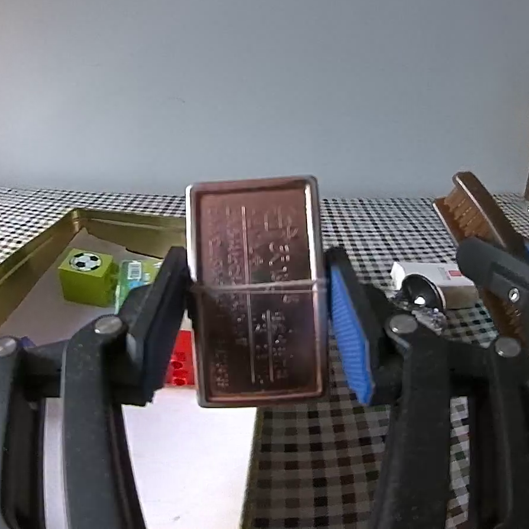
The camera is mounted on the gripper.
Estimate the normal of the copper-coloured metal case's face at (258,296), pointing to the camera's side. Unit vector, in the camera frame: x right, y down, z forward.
[0.01, -0.02, -1.00]
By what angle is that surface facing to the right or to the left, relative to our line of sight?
0 degrees.
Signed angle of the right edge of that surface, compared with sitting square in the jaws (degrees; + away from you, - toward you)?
-2
